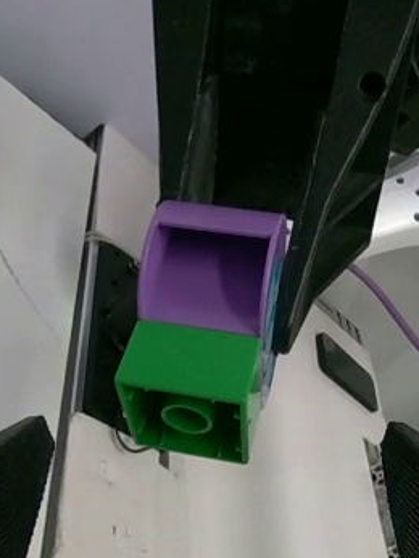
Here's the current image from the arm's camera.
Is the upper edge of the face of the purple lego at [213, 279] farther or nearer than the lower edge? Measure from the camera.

Farther

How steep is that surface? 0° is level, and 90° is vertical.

61°

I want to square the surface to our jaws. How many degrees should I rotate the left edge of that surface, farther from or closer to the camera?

Turn it 6° closer to the camera

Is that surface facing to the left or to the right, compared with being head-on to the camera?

To the left

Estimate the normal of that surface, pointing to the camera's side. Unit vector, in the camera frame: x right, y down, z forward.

(-0.15, -0.36, -0.92)

